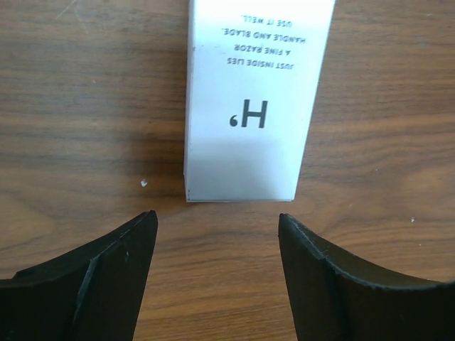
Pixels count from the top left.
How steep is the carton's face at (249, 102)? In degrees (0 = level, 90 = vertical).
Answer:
2°.
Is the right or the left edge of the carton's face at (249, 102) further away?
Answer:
The right edge.
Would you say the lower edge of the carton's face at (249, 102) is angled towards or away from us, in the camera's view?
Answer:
Away from us.
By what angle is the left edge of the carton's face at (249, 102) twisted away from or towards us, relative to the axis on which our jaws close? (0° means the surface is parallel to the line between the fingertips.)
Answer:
Towards us by 8°.
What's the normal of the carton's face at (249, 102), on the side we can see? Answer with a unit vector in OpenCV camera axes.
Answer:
(0.13, 0.41, -0.90)
